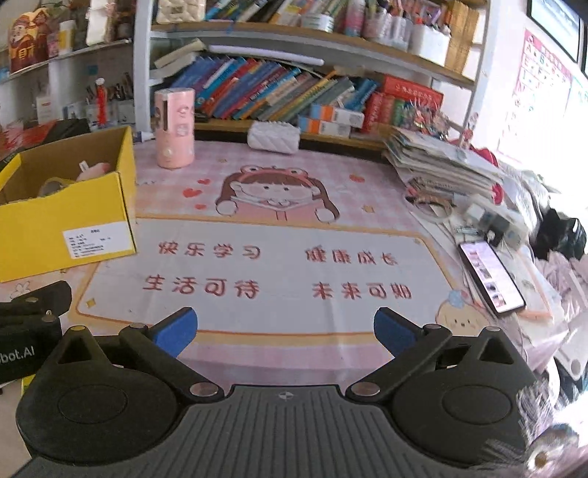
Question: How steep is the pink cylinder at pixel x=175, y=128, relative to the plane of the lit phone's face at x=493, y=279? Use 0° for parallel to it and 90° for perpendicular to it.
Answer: 76°

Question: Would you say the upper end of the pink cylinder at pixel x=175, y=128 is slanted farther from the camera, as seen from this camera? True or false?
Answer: false

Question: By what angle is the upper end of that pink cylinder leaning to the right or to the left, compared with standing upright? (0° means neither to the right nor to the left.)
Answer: 2° to the right

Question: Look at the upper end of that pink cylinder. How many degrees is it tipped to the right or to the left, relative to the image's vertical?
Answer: 1° to the right

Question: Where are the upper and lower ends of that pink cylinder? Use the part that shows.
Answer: x=177, y=88 and x=176, y=169

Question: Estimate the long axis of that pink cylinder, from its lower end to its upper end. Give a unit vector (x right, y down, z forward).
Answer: (0.18, -0.79, -0.58)

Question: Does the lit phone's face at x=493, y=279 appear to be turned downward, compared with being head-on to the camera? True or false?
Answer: false

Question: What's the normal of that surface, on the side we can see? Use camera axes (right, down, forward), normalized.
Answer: (-0.05, -0.76, -0.65)

